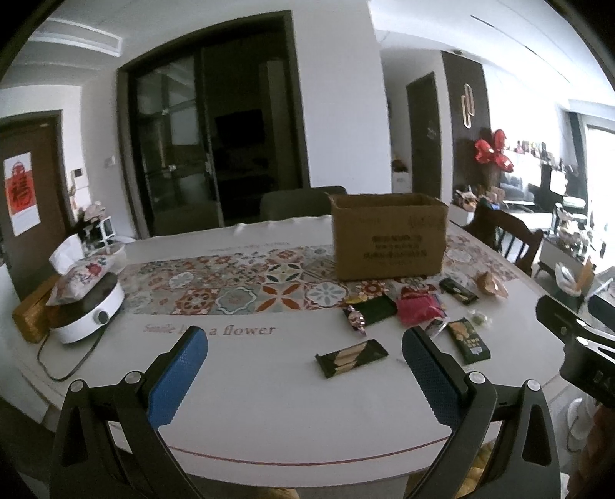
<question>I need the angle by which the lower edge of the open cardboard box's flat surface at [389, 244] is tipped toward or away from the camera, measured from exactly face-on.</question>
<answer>24° away</answer>
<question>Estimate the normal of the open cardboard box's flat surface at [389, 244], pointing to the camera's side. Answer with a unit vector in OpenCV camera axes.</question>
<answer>(-0.06, 0.41, -0.91)</answer>
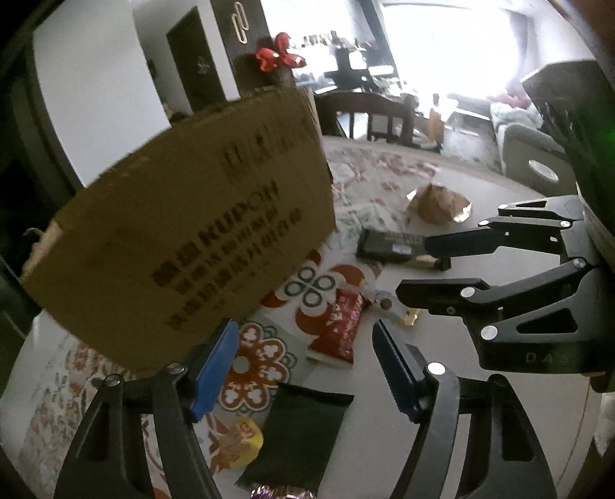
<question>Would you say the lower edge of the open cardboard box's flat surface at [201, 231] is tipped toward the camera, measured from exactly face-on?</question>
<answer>nope</answer>
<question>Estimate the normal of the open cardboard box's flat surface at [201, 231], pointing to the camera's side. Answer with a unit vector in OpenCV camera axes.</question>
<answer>(0.74, 0.38, -0.56)</answer>
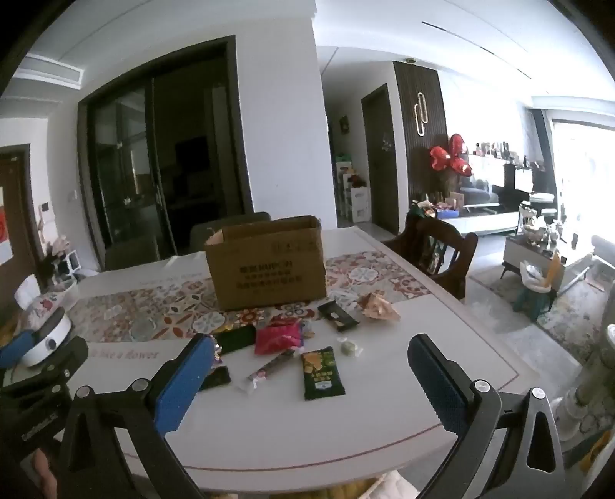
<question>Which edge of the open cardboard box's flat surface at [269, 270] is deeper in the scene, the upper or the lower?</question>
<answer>lower</answer>
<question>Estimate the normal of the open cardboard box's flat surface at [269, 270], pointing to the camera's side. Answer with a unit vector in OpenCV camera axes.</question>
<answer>(0.08, 0.33, -0.94)</answer>
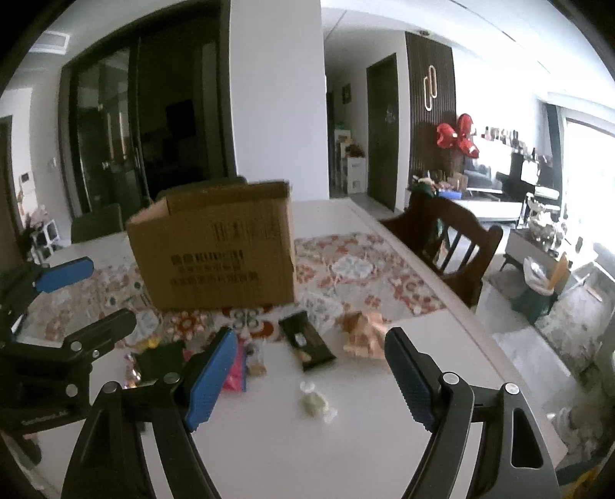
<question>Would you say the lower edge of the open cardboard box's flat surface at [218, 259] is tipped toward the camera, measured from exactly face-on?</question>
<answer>nope</answer>
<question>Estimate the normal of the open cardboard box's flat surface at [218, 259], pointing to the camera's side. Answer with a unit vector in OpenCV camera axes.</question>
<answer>(0.08, 0.46, -0.88)</answer>
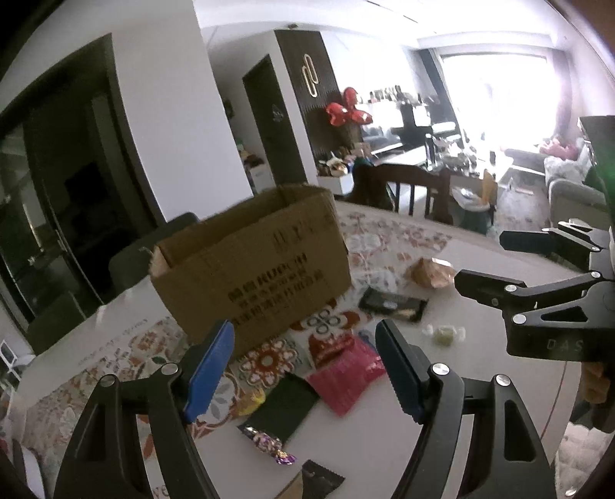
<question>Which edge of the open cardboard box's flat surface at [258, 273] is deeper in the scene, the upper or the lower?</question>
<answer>lower</answer>
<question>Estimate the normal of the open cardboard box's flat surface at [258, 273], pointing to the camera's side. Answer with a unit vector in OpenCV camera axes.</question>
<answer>(0.51, 0.30, -0.81)</answer>
